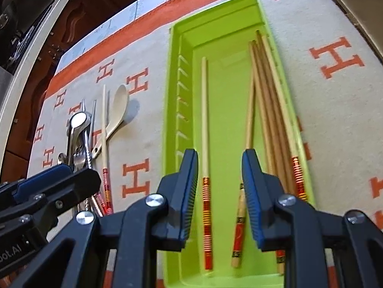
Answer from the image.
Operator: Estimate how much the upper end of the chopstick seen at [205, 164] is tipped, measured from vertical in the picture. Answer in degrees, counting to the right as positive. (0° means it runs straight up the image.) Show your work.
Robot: Ends: upper [204, 56]; lower [208, 270]
Result: -1
